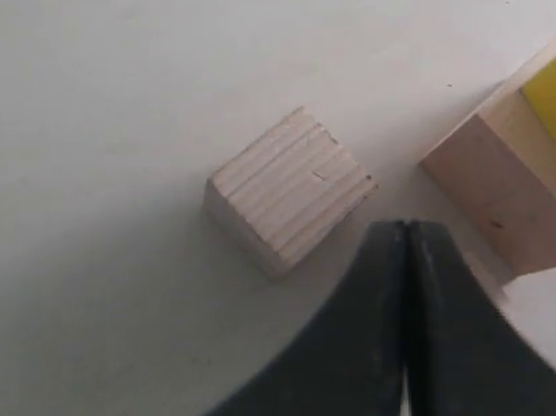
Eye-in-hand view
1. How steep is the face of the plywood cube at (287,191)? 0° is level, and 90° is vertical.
0°
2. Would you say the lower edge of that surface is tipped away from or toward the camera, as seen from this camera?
Toward
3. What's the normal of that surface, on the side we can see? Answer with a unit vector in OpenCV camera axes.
x=0.11, y=-0.21, z=-0.97
